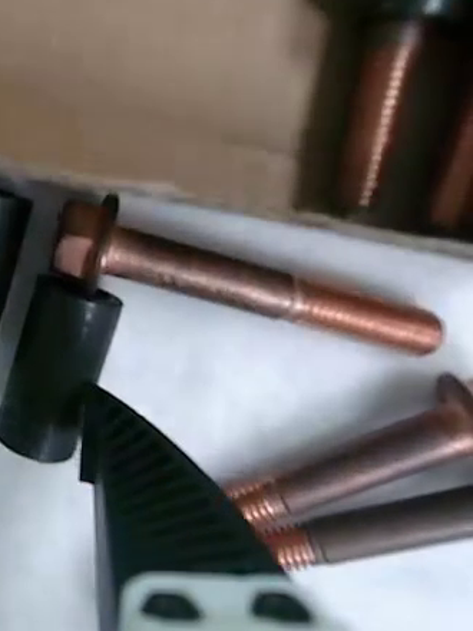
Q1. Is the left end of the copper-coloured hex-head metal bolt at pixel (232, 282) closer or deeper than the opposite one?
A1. Closer

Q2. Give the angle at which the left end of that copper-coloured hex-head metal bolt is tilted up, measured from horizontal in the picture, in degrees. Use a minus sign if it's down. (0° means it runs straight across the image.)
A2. 15

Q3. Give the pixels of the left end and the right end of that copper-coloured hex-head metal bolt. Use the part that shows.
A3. (55, 233) and (442, 340)

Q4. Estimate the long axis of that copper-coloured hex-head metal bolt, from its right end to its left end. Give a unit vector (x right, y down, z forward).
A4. [-0.92, -0.27, -0.30]

